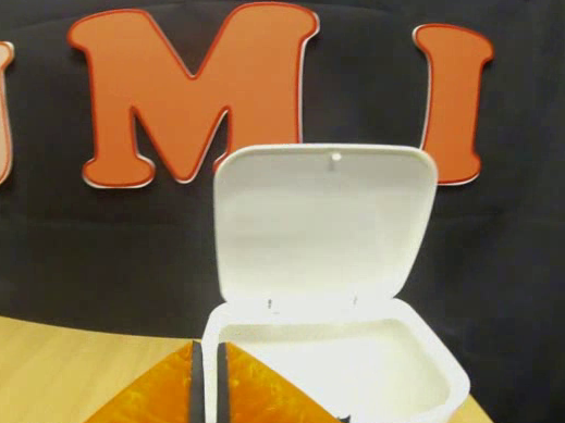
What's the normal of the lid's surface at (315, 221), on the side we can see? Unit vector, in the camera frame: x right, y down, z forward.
(0.15, 0.42, -0.90)
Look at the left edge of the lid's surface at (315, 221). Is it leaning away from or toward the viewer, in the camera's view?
toward the viewer
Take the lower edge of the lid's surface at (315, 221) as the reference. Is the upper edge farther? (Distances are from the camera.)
no
